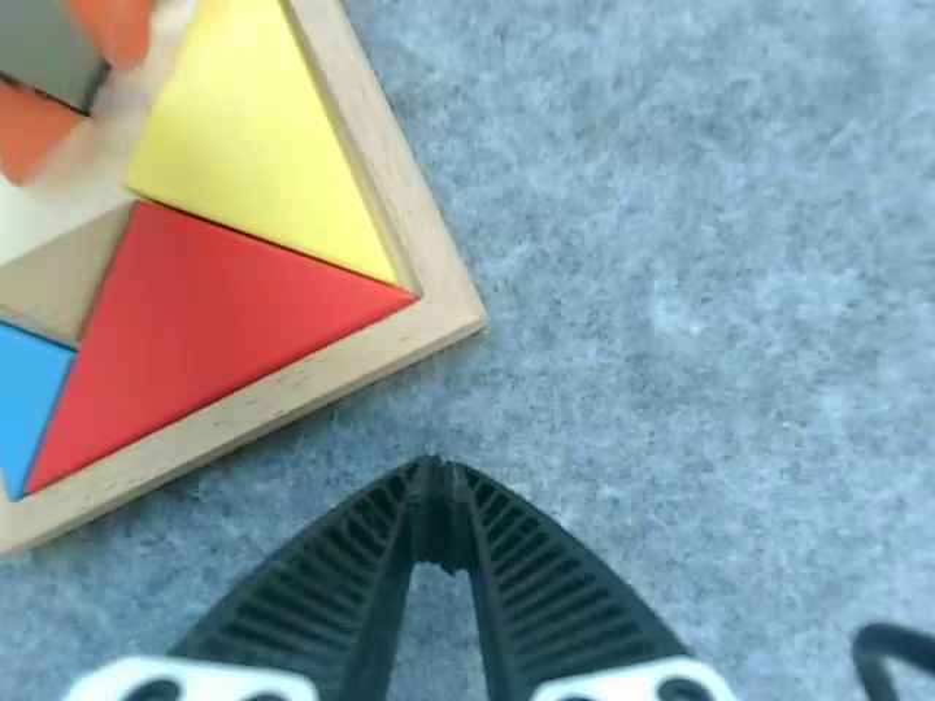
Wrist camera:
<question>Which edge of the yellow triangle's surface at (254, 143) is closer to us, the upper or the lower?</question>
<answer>lower</answer>
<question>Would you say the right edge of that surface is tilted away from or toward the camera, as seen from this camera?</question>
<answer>toward</answer>
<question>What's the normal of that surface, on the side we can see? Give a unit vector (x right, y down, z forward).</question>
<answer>(-0.16, -0.11, -0.98)</answer>
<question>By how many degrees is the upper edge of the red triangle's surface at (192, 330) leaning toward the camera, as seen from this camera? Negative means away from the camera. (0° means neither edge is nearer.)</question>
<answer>-10</answer>
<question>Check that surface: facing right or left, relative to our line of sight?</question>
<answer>left</answer>
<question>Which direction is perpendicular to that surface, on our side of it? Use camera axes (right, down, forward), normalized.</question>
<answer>(-0.17, -0.12, -0.98)</answer>
